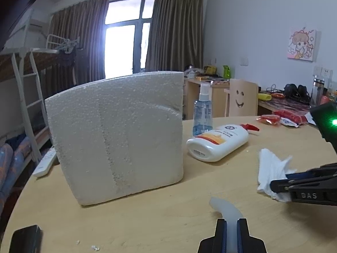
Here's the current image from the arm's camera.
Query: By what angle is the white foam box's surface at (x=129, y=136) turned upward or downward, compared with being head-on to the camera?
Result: 21 deg down
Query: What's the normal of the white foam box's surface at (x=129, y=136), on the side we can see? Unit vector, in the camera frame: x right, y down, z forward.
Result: (0.24, 0.31, -0.92)
